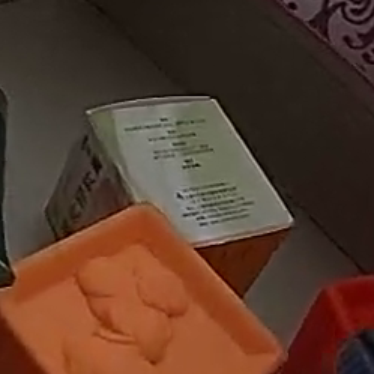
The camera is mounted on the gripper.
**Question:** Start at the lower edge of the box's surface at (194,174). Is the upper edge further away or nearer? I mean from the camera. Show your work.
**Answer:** Normal (right, down, forward): x=0.37, y=-0.63, z=-0.68
Result: further away

